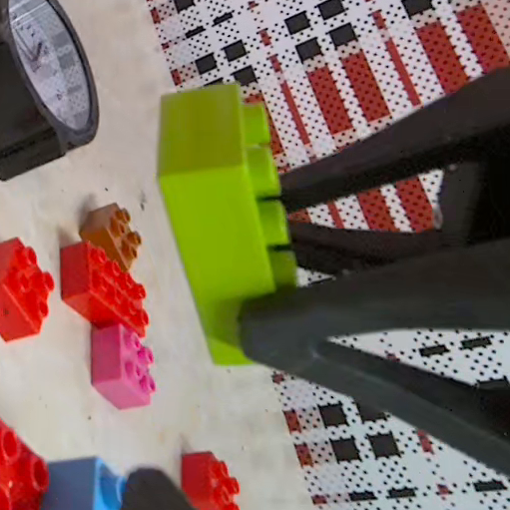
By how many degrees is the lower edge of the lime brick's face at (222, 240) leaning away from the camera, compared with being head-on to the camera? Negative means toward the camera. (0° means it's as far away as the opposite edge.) 39
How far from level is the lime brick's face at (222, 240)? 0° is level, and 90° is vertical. 88°
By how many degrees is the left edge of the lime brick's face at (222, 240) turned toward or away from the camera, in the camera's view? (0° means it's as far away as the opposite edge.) toward by 3°
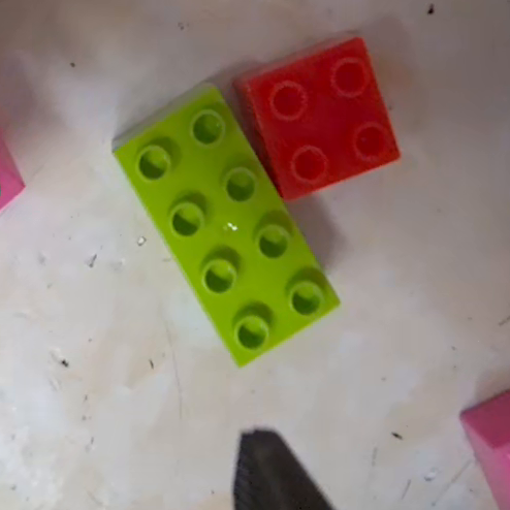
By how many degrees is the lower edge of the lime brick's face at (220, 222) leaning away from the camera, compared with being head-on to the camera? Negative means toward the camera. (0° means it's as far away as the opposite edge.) 12
